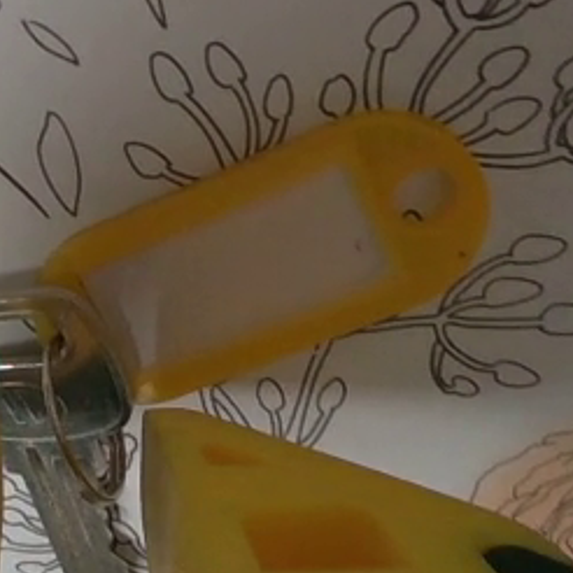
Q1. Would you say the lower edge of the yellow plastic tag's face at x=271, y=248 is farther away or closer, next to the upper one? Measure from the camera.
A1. Farther away

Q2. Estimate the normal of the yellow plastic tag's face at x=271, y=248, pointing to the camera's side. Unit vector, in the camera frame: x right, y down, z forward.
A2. (0.13, 0.54, -0.83)

